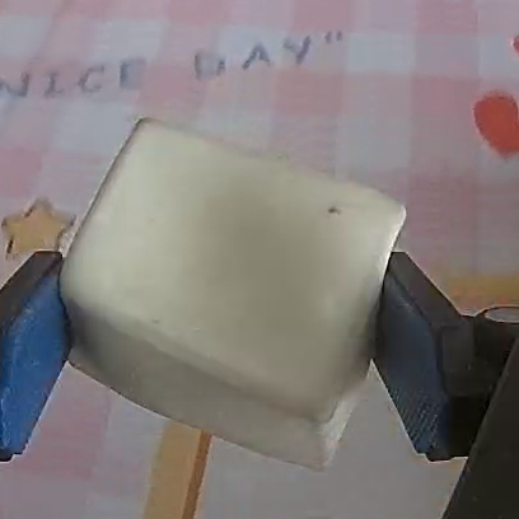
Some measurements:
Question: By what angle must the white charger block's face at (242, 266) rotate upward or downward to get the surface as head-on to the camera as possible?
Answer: turn it 25 degrees down

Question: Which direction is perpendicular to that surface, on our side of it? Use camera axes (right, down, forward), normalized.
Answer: [-0.09, -0.42, -0.90]

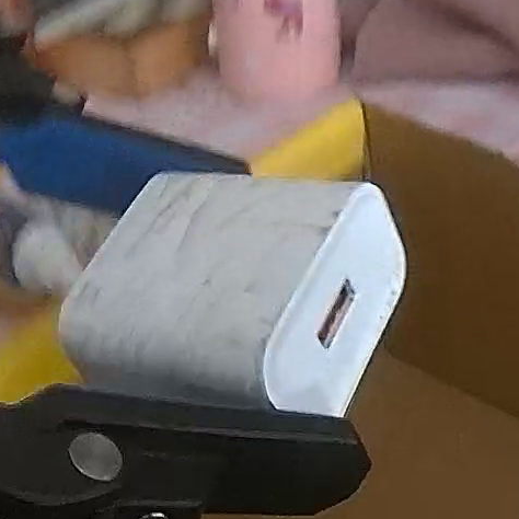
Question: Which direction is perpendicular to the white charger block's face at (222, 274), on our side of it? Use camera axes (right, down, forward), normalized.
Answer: [-0.36, -0.65, -0.66]

